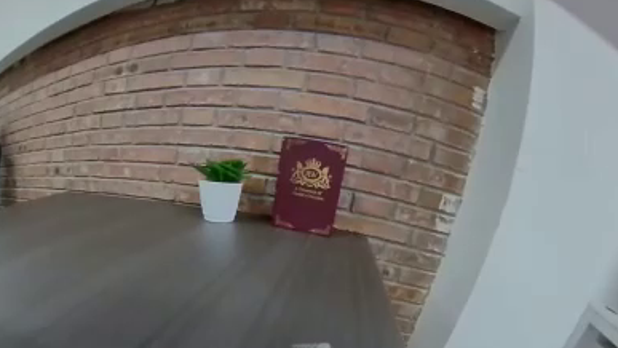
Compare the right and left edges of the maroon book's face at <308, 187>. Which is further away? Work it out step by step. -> Normal (right, down, forward): [-0.16, -0.03, -0.99]
Result: Left.
